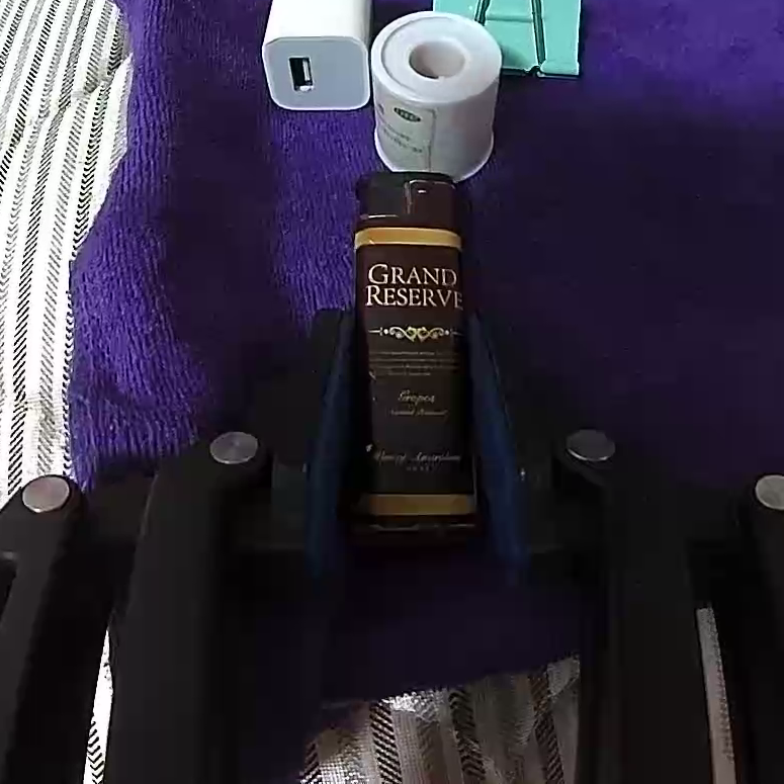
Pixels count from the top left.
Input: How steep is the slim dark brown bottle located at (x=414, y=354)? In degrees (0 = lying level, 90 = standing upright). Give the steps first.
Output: Ends: lower (x=423, y=536); upper (x=405, y=170)
Axis, upper to lower (right, down, forward): (0.03, 0.96, -0.27)
Up: (-0.06, -0.22, -0.97)
Result: 2 deg
